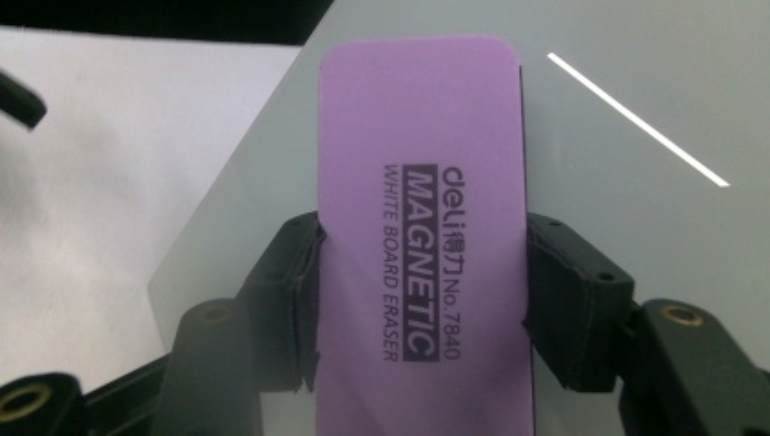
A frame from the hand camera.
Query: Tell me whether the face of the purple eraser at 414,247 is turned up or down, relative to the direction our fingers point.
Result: up
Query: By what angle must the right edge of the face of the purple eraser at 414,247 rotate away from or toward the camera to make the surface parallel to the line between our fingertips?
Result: turn it 7 degrees away from the camera
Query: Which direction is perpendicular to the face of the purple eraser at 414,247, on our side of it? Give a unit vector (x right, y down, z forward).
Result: x=-0.12, y=-0.03, z=-0.99
